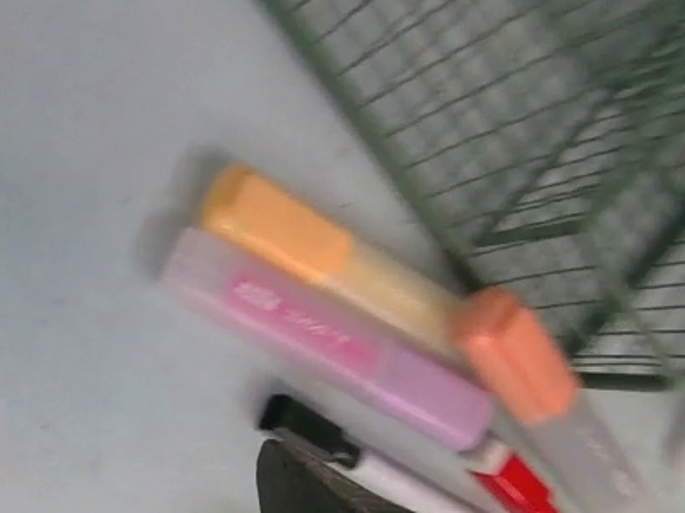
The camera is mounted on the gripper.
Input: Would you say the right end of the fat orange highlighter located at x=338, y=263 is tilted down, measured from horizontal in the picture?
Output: yes
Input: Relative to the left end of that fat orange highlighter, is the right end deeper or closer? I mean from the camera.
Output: deeper
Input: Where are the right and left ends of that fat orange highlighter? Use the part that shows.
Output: x=478, y=343 and x=209, y=189
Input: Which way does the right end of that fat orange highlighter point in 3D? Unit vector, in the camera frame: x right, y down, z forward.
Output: x=0.75, y=0.47, z=0.46
